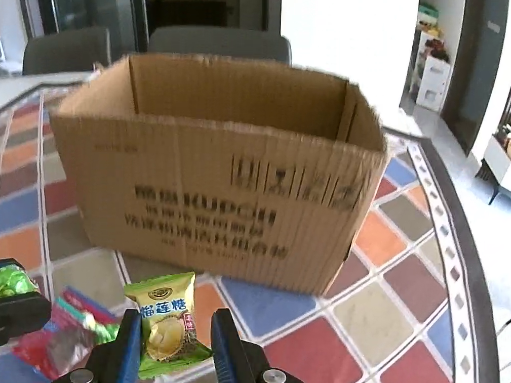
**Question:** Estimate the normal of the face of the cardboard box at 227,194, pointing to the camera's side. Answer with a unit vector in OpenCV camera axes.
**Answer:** x=-0.15, y=0.63, z=-0.76

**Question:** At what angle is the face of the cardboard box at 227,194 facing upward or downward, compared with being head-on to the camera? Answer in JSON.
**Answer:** {"direction": "down", "degrees": 41}

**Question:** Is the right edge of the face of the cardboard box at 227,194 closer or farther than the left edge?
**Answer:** Closer

